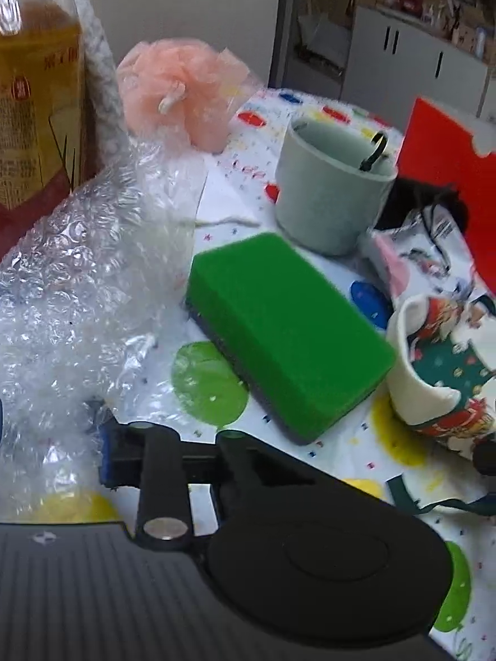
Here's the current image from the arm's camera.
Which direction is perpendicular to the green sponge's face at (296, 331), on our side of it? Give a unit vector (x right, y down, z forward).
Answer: [0.29, -0.63, -0.71]
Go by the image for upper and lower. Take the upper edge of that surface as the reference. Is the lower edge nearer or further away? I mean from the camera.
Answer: nearer
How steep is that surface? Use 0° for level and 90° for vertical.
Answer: 1°
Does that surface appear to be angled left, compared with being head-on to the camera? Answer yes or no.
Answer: no
